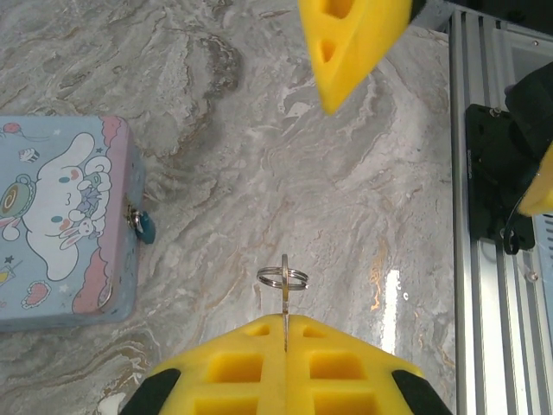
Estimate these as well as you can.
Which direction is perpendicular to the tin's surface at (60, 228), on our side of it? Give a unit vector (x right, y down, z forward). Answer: x=0.11, y=-0.39, z=-0.91
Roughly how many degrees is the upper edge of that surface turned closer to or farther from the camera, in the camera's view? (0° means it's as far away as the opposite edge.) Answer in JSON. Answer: {"direction": "farther", "degrees": 22}
